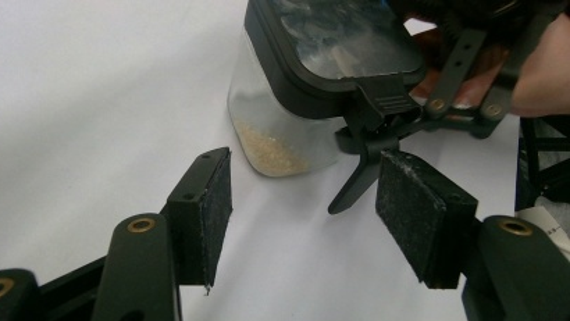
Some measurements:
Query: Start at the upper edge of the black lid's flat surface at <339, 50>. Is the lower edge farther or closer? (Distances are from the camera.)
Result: Closer.
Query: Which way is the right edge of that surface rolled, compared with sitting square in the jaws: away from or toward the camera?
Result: Away.
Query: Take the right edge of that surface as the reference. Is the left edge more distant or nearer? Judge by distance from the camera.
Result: Nearer.
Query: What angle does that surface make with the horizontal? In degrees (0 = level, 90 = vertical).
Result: 1°.
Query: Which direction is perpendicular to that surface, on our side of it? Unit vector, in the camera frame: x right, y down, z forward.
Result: [0.30, -0.44, -0.85]
